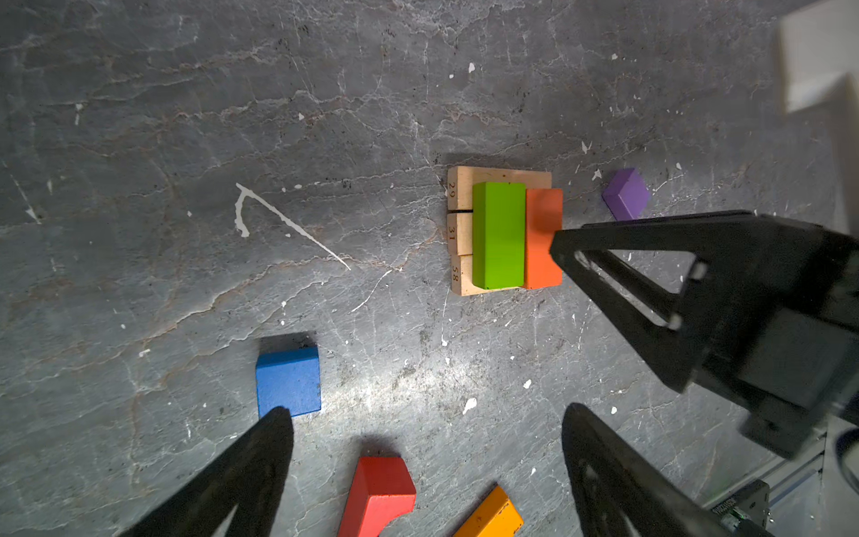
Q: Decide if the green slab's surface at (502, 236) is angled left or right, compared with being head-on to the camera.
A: right
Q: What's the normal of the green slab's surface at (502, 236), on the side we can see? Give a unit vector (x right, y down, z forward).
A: x=0.38, y=0.12, z=-0.92
